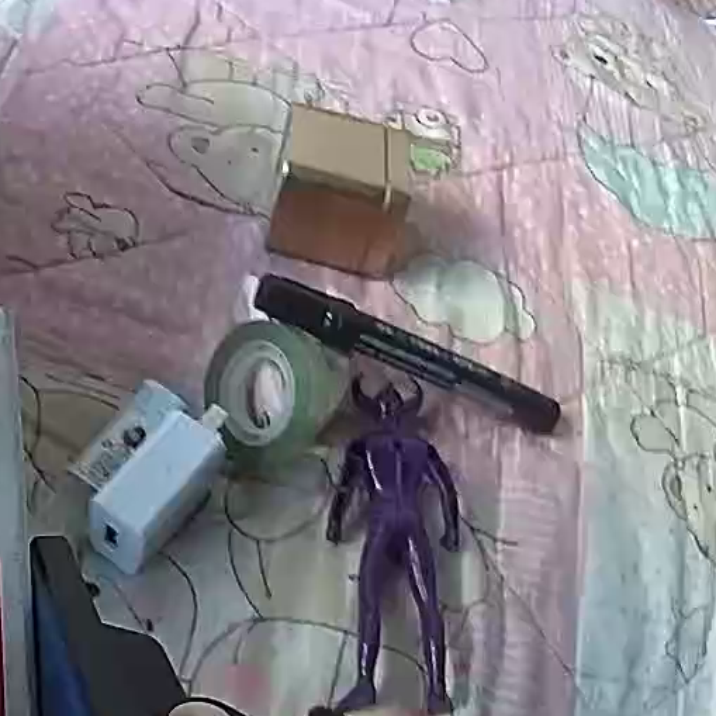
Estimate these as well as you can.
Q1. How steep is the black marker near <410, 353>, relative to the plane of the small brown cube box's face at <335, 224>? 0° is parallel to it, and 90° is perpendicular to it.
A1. 7°

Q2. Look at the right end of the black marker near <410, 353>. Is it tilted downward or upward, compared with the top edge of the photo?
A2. downward

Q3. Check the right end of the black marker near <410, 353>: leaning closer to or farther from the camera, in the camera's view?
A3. farther from the camera

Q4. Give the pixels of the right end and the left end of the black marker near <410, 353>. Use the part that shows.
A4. <560, 418> and <256, 291>

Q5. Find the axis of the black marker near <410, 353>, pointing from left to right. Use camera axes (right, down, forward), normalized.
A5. x=0.85, y=0.32, z=0.42

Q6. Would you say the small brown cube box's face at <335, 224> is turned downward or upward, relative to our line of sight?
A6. downward

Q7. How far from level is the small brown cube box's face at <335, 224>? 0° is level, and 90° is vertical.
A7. 87°

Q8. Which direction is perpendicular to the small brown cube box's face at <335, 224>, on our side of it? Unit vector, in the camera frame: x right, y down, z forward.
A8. x=-0.08, y=0.74, z=-0.67

